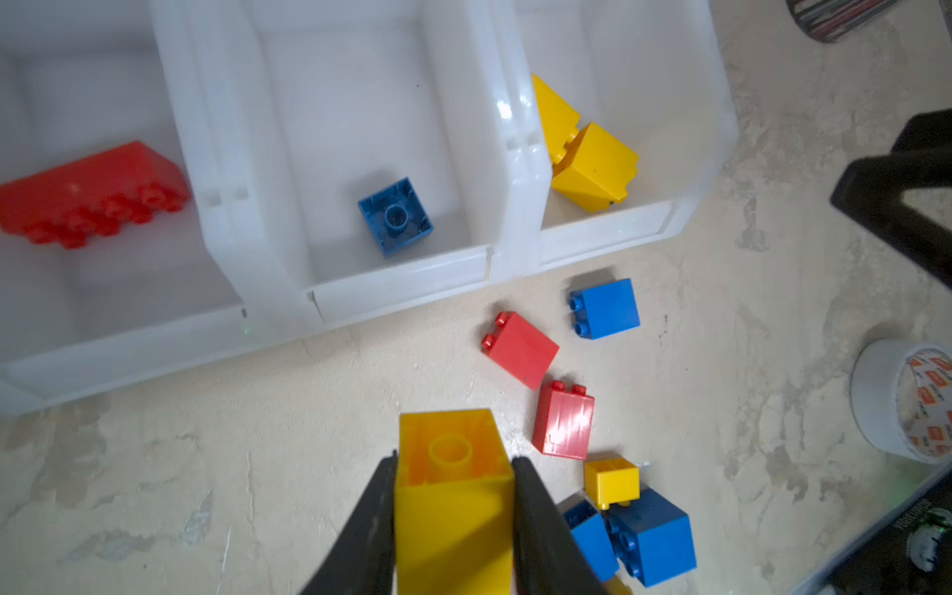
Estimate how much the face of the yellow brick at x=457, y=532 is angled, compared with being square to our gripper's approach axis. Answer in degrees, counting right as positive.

6

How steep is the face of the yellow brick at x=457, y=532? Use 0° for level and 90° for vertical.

12°

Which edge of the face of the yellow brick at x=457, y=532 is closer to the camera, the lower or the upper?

upper

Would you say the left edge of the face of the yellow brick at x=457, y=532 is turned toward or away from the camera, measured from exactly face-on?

toward

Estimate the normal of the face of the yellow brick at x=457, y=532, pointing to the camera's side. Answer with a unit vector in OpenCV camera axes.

[0.16, 0.19, -0.97]

